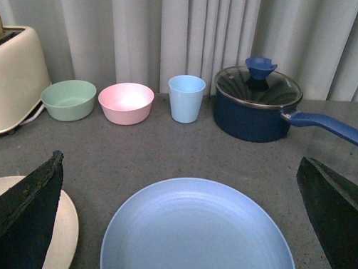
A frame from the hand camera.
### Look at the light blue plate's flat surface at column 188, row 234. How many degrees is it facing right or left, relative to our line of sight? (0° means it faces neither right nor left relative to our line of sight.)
right by 6°

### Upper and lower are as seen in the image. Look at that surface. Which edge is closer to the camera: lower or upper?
lower

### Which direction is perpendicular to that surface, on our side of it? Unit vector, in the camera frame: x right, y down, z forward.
(0.06, -0.76, -0.65)

